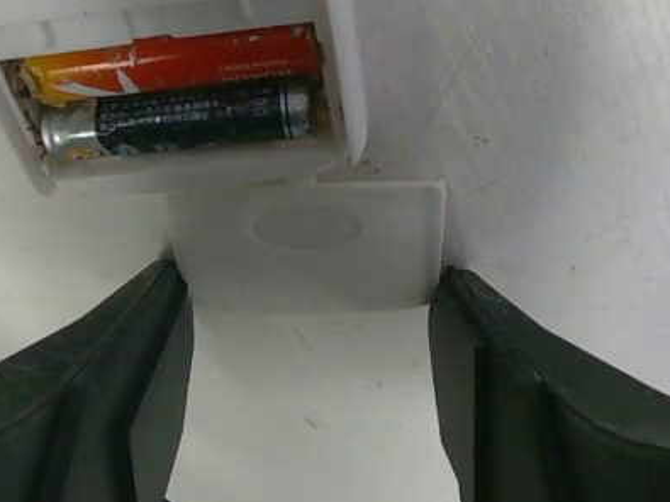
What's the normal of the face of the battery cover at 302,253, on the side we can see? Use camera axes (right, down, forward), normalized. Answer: [-0.03, 0.65, -0.76]
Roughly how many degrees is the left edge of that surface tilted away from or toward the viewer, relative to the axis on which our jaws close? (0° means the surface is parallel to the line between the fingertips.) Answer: 2° away
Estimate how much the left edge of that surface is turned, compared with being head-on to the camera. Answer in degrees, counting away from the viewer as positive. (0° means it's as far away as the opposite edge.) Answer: 5
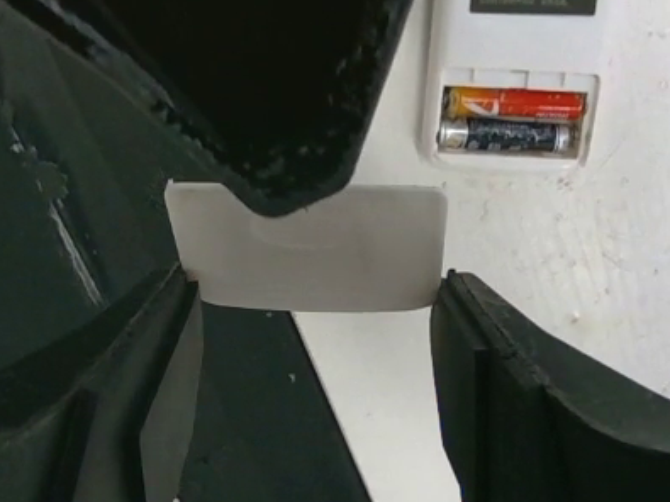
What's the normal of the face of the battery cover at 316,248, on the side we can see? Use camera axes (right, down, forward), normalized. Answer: [0.02, 0.51, -0.86]
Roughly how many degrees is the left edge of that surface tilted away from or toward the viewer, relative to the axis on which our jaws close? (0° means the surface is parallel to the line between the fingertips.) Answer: 1° toward
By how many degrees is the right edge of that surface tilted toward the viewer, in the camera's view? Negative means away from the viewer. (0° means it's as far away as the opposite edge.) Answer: 0
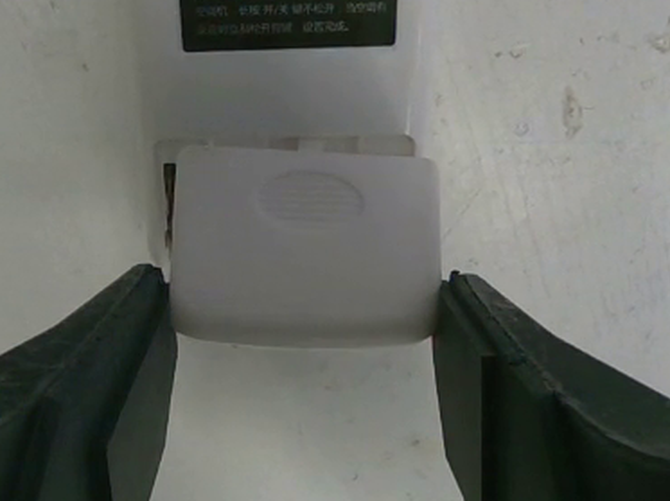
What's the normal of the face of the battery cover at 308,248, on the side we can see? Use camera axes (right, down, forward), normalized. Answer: [0.10, -0.14, -0.99]
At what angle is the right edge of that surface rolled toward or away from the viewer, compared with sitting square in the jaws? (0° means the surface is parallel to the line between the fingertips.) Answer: 4° away
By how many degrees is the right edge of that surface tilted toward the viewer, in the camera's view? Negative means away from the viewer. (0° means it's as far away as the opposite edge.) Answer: -4
